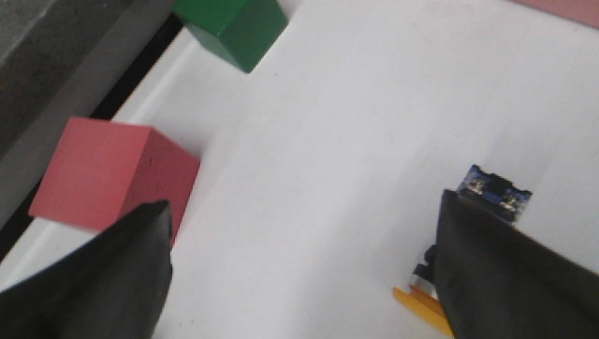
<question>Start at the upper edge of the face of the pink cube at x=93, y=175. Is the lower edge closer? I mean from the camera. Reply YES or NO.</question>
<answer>YES</answer>
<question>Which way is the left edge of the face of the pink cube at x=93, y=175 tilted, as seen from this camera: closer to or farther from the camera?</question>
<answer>farther</answer>
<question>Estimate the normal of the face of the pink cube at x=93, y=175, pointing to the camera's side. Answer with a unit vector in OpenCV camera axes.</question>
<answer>[-0.28, -0.29, -0.92]</answer>
